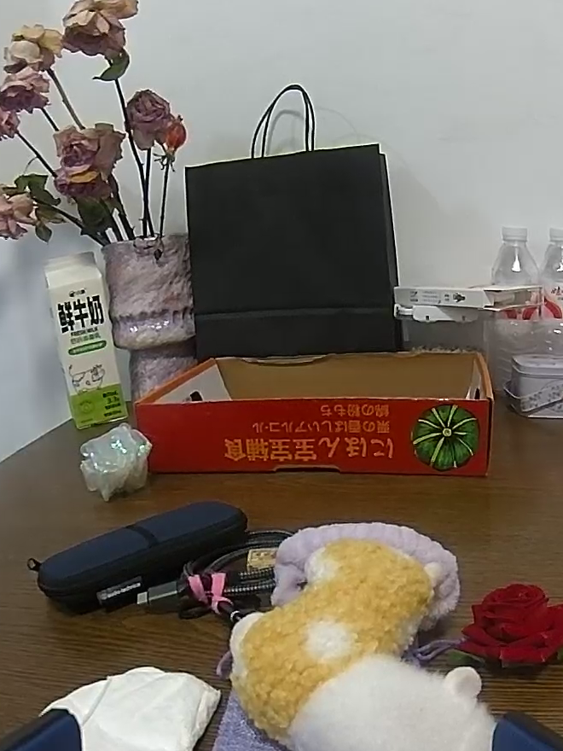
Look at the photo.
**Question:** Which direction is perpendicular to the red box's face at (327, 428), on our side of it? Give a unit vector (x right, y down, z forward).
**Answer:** x=-0.24, y=0.25, z=-0.94

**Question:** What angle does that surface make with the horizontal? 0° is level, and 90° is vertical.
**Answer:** 88°

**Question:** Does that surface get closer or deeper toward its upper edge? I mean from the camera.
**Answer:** closer

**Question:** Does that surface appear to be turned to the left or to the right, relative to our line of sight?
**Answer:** left

